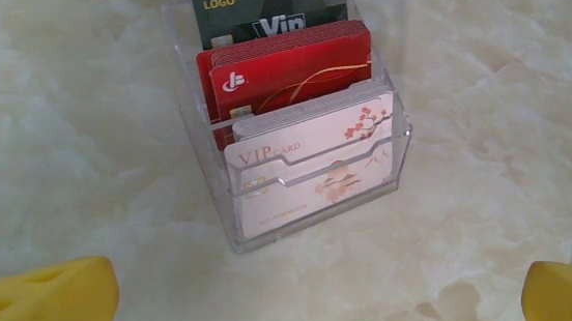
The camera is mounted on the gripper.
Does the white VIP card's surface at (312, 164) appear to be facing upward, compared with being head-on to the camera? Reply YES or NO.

NO

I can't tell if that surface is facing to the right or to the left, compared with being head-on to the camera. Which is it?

Right

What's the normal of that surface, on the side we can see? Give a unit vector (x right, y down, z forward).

[0.42, 0.43, -0.80]

